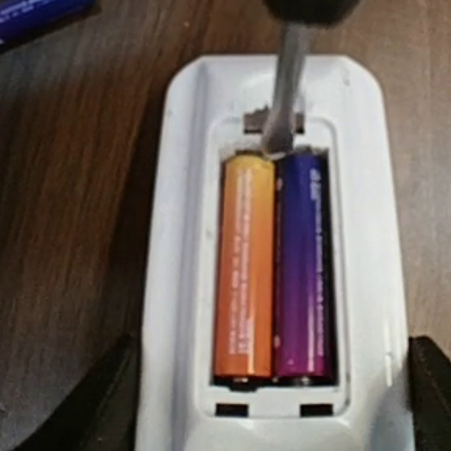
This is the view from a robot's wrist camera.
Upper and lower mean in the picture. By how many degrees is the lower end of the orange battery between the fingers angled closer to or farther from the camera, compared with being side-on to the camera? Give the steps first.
Ends: lower (239, 381); upper (250, 155)
Axis, upper to lower (right, down, forward): [-0.07, 0.93, -0.36]
Result: closer to the camera by 17°
